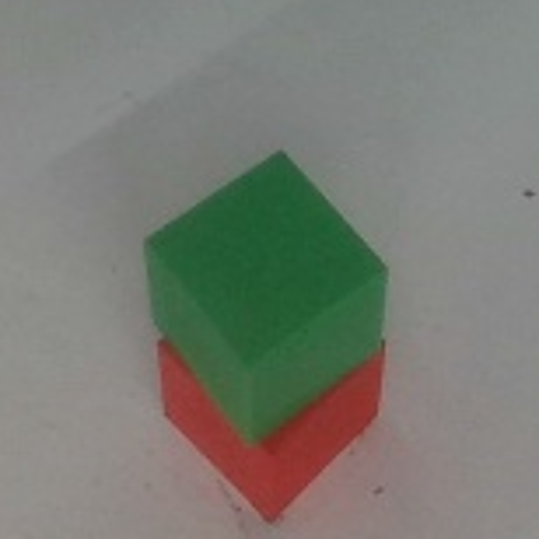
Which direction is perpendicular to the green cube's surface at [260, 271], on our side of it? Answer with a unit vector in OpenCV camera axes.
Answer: (0.00, -0.39, -0.92)
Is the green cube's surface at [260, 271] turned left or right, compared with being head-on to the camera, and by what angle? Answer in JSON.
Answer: {"direction": "none", "degrees": 0}
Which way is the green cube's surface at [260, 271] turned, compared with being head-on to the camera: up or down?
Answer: Up.
